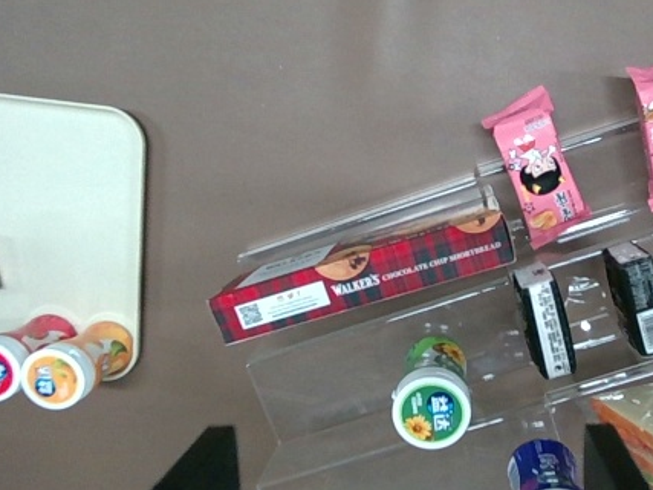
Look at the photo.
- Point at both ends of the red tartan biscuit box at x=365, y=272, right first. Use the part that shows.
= x=508, y=232 and x=212, y=315
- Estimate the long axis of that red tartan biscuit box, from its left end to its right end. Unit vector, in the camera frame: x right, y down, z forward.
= (0.91, -0.27, -0.32)
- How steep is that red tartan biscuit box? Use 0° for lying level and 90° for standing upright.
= 3°
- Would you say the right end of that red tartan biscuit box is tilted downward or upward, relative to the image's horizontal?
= up
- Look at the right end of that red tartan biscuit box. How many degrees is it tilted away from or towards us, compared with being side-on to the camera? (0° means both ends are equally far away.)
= 17° towards
